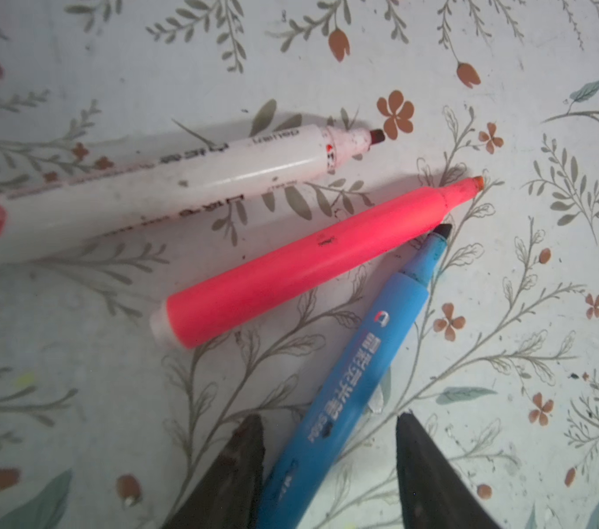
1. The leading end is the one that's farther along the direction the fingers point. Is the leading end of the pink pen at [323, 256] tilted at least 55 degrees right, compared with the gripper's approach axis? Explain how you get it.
Ends: right [482, 178]; left [155, 338]
Axis, left to right (right, down, forward): [0.90, -0.41, 0.16]
Fingers: [0.09, -0.46, 0.88]
Result: yes
